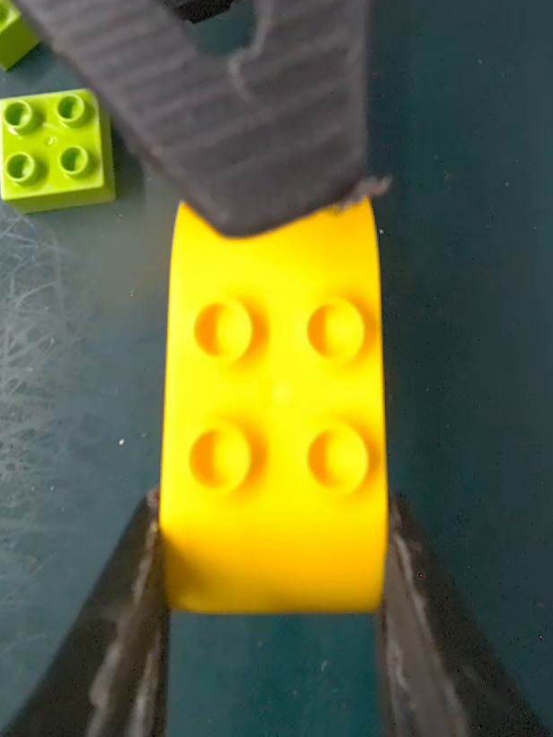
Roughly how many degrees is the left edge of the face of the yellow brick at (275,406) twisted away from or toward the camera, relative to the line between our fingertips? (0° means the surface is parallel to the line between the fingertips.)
1 degree toward

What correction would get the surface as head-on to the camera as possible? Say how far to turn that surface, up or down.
turn it 7 degrees up

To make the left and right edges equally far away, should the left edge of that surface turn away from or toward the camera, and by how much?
turn it 3 degrees away from the camera

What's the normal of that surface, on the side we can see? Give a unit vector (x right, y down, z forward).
x=0.06, y=0.06, z=-1.00

